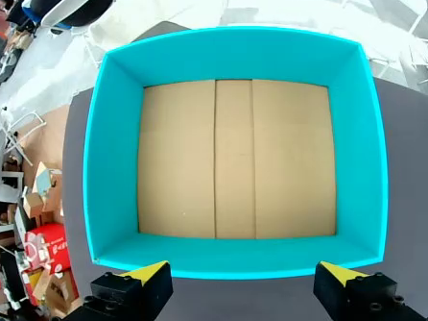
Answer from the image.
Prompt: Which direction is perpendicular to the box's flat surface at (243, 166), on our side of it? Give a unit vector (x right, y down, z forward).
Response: x=-0.14, y=-0.13, z=-0.98

